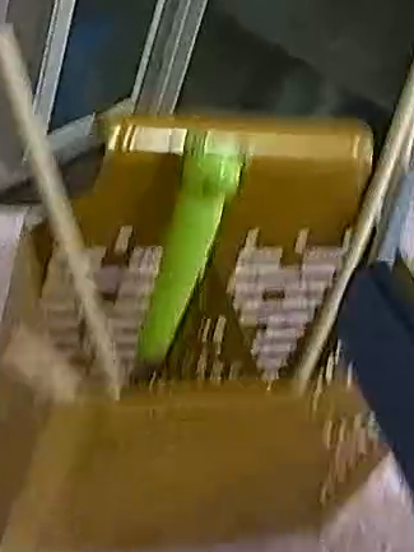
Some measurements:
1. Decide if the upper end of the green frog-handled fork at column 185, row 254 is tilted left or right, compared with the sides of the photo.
Right
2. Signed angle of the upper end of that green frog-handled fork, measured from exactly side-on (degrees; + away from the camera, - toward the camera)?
-29
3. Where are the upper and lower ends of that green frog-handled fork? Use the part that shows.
column 221, row 138 and column 146, row 368
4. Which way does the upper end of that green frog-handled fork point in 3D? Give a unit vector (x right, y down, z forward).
x=0.28, y=-0.83, z=-0.48
